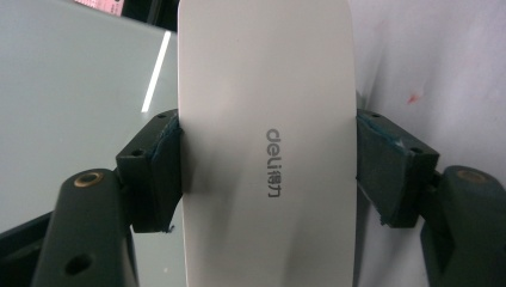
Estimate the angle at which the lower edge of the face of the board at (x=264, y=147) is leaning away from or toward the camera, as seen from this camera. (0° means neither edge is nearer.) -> away by 7 degrees
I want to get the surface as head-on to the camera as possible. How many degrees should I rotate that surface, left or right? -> turn it left by 4 degrees
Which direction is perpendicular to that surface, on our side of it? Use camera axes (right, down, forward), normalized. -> [0.03, 0.10, -0.99]
